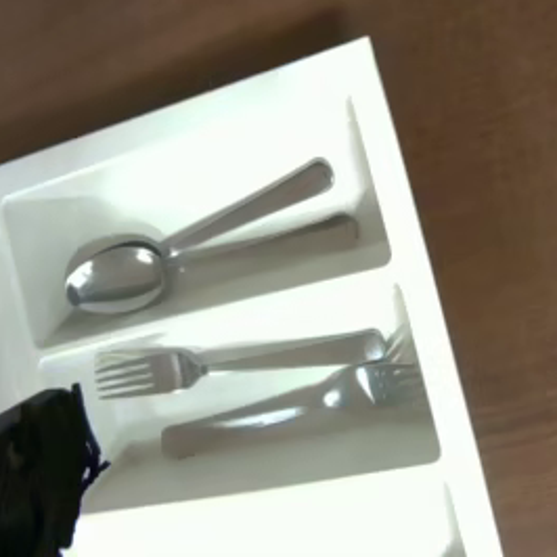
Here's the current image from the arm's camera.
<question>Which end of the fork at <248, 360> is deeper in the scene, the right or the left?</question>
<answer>left</answer>
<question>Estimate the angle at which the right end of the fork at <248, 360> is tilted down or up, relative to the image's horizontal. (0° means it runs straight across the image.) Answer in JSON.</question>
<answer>{"direction": "up", "degrees": 7}</answer>
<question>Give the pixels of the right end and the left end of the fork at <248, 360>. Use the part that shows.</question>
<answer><386, 344> and <97, 378></answer>
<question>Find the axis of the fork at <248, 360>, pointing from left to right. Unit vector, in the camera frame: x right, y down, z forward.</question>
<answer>[0.90, -0.12, -0.42]</answer>
